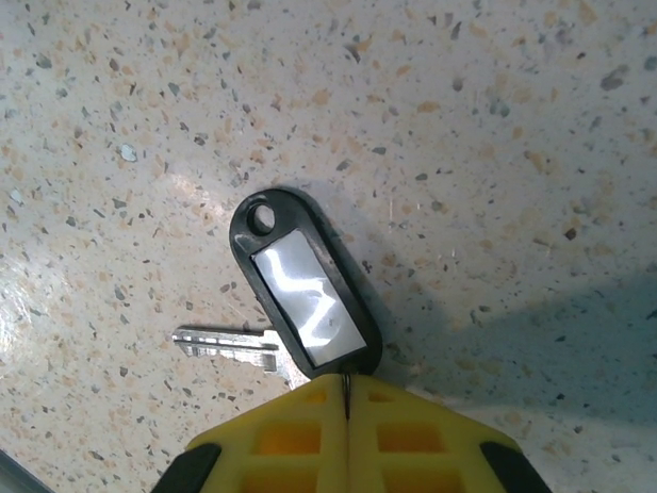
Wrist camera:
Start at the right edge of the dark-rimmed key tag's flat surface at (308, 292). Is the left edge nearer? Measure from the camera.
no
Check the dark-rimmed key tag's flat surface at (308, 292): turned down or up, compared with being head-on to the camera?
down
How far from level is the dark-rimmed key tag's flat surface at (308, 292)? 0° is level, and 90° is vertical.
3 deg
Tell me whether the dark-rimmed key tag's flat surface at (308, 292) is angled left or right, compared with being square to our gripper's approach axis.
left
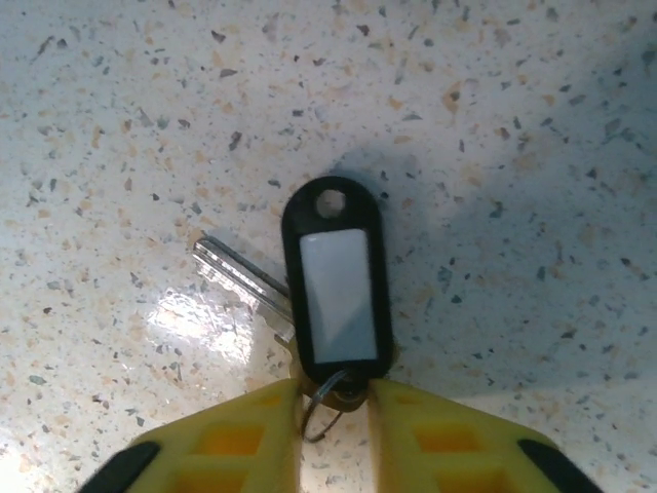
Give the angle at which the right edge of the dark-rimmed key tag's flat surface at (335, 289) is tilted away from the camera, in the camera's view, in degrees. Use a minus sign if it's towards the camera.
-3
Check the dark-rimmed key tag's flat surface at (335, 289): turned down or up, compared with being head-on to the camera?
down
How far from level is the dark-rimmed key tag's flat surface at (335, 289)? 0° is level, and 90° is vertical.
3 deg
